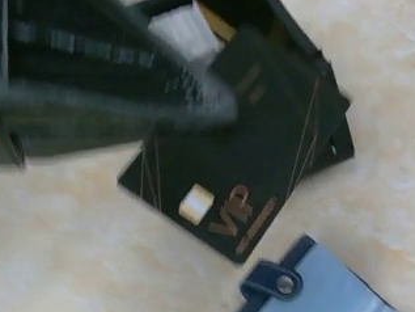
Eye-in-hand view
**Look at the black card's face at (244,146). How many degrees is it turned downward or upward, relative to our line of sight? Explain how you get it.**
Normal (right, down, forward): (0.09, -0.40, -0.91)
Result: 25 degrees upward

